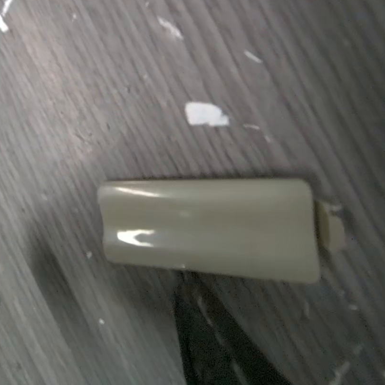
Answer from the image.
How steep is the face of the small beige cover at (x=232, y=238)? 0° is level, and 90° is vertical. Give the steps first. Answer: Normal (right, down, forward): (-0.16, 0.29, -0.94)
Up: (0.01, 0.34, -0.94)
Result: 10°
